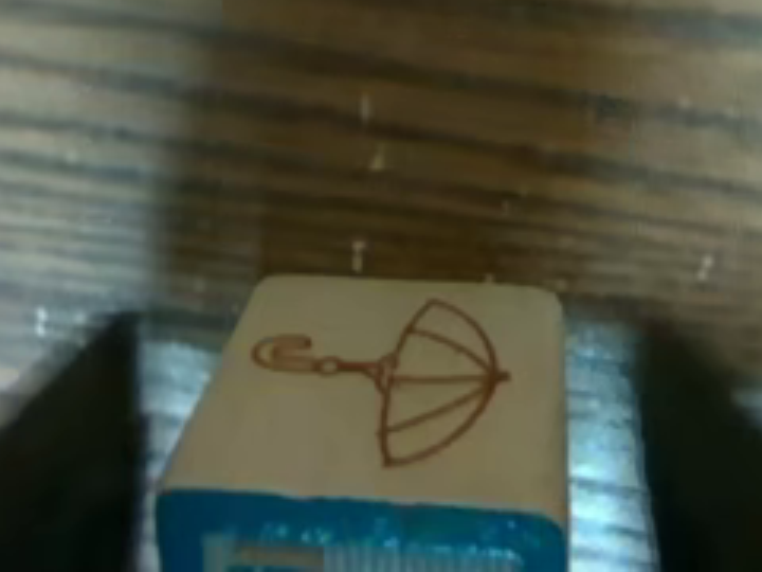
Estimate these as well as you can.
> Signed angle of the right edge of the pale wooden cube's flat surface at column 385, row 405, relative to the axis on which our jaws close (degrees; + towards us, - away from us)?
0
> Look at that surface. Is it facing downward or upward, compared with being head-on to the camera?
up
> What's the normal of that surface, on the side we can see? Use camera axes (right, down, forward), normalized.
[-0.01, -0.87, -0.49]
